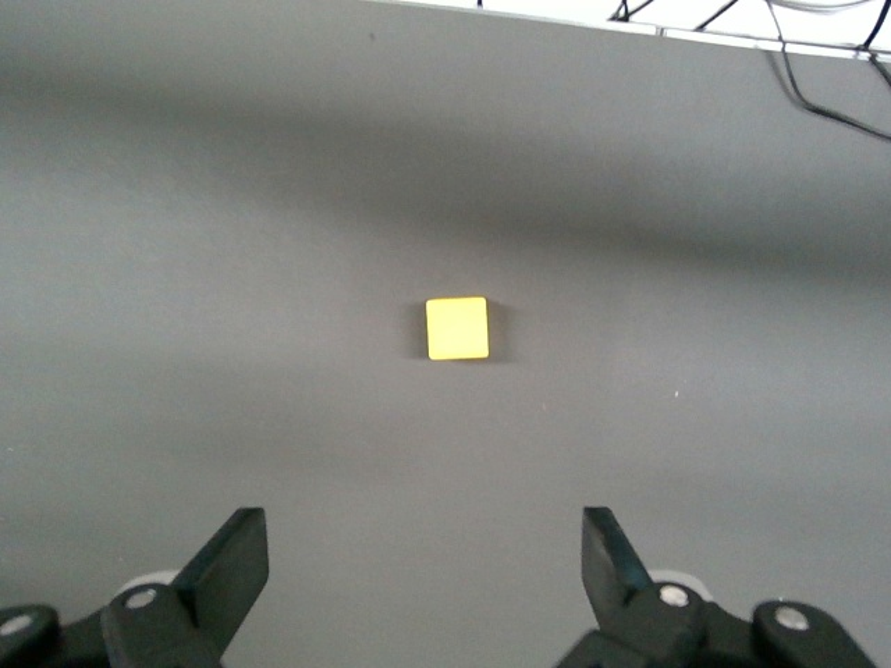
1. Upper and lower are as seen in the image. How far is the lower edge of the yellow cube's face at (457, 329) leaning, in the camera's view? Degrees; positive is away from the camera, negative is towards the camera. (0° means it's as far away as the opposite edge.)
3
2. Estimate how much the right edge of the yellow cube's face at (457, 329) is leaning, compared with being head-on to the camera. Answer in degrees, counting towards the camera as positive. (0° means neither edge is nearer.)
1
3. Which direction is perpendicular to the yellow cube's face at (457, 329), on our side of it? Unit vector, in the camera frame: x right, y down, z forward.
x=-0.05, y=0.06, z=-1.00
